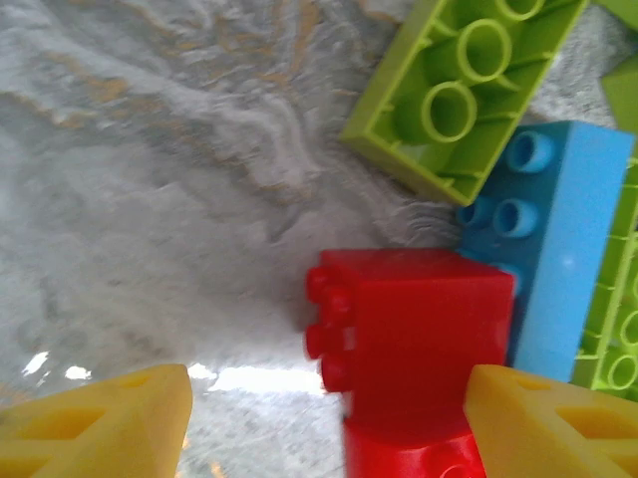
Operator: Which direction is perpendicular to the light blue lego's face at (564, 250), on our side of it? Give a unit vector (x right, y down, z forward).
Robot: (0.23, 0.17, -0.96)
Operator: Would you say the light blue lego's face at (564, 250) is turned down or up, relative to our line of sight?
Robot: down
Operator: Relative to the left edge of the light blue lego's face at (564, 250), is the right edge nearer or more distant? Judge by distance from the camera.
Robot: more distant
